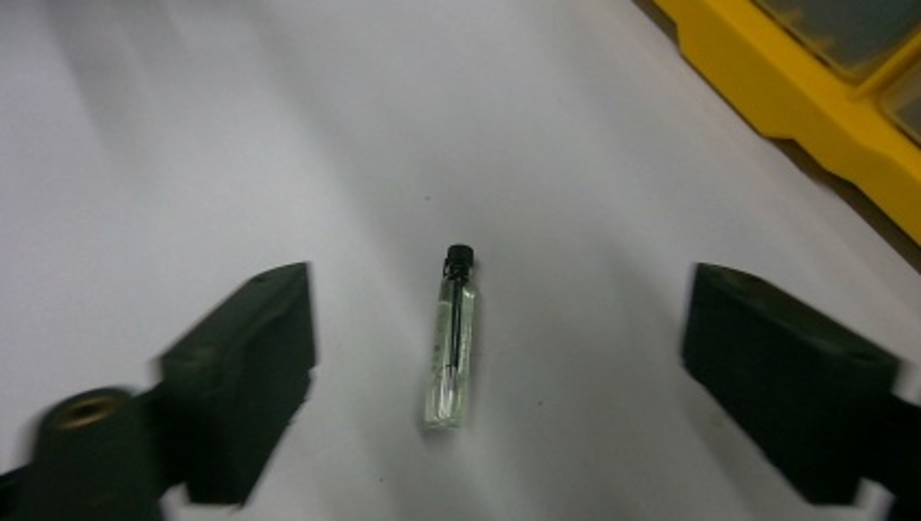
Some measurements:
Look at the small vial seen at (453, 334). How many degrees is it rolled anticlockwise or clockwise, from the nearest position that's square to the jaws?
clockwise by 7°

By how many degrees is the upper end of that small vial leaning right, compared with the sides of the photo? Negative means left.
6

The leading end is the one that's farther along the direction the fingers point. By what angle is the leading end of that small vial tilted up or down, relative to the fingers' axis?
up by 51°

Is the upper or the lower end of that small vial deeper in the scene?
upper

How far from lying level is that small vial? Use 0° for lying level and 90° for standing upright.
5°

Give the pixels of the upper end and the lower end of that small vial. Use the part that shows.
(462, 245) and (444, 428)

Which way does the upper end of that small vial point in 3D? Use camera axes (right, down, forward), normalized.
(0.09, -0.93, 0.37)

